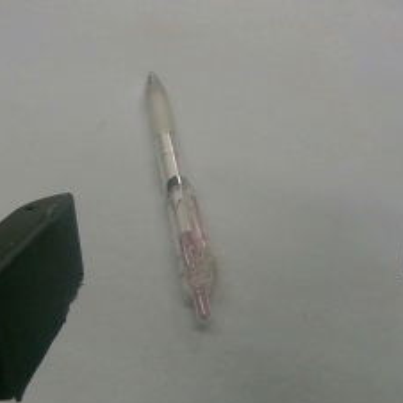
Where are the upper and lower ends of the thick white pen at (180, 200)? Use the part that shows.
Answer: (149, 74) and (210, 322)
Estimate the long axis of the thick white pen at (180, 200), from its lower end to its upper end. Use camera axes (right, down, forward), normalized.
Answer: [-0.22, -0.78, 0.58]
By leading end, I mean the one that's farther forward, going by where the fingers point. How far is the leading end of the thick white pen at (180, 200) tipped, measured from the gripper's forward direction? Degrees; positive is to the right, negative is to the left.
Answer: -18
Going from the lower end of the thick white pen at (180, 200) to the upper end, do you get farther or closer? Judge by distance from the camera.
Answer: Farther.
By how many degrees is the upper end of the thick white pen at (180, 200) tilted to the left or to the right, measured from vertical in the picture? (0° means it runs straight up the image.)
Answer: To the left by 14°.
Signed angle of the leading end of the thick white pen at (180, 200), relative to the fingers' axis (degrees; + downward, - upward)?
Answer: -38
